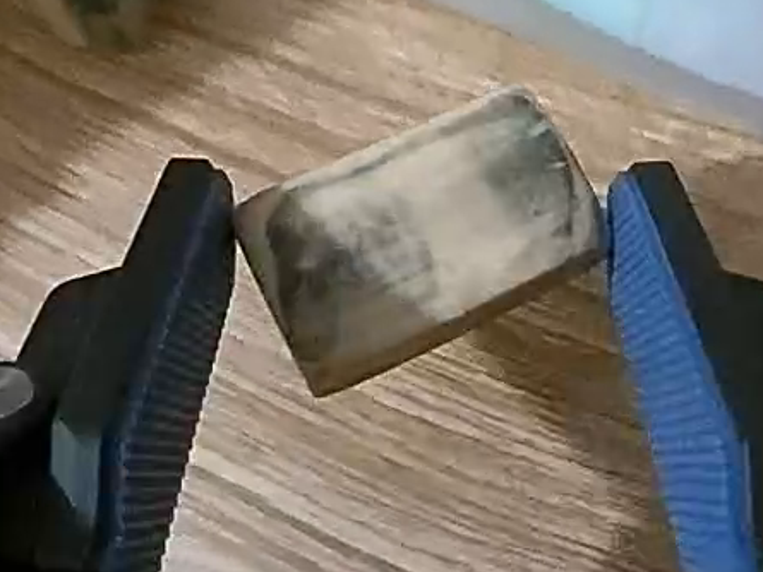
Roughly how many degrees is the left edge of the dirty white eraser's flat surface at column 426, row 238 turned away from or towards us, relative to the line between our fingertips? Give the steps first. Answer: Normal (right, down, forward): x=-0.06, y=-0.26, z=-0.96
Line between the fingertips: x=1.00, y=0.01, z=-0.03
Result: away by 2 deg
